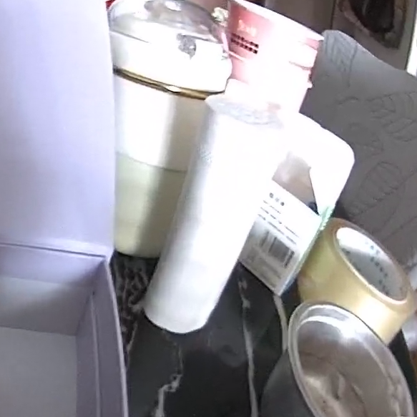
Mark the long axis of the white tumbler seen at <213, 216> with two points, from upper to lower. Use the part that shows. <249, 98> and <164, 329>
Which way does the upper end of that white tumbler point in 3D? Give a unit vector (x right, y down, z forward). x=0.34, y=-0.82, z=-0.45
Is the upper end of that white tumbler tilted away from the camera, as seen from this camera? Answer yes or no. no
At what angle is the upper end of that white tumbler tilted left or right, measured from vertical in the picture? 20 deg right
